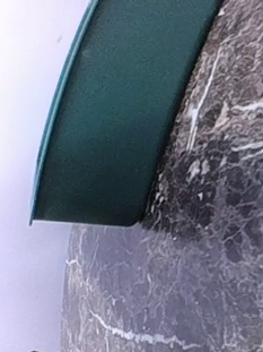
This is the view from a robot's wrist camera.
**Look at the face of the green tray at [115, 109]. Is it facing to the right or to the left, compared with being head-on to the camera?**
to the right

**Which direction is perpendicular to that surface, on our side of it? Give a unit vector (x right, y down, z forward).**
x=0.32, y=0.22, z=-0.92

